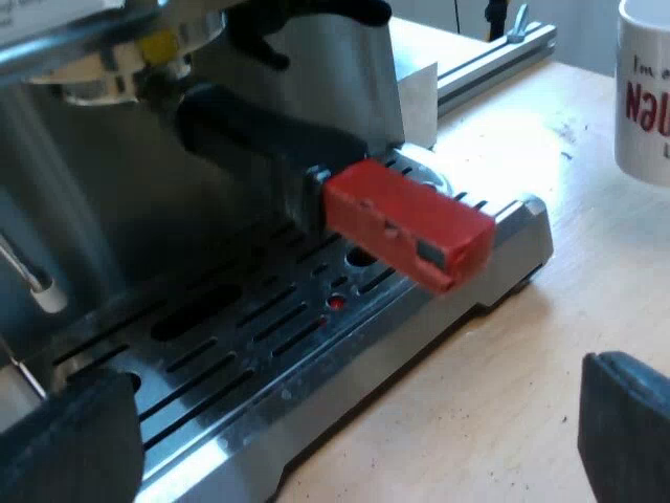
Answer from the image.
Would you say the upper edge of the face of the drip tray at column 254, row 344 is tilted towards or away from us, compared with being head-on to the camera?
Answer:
Away from us
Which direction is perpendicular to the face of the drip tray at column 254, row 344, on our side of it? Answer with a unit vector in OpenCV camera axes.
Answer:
(-0.05, -0.77, -0.64)
